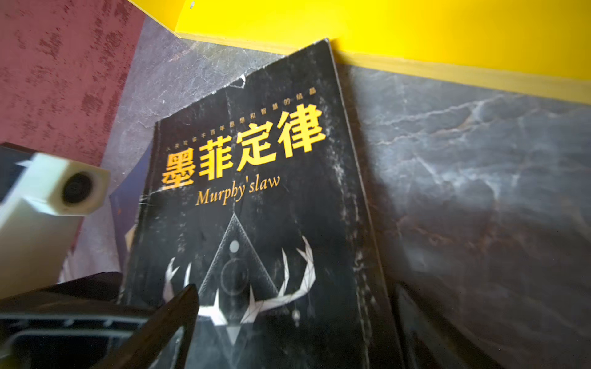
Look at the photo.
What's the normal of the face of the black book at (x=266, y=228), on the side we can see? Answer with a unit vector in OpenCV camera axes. [-0.45, -0.26, -0.85]
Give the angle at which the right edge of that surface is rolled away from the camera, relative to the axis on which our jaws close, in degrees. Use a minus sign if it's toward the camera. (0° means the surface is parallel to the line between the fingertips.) -28
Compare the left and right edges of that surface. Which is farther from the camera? left
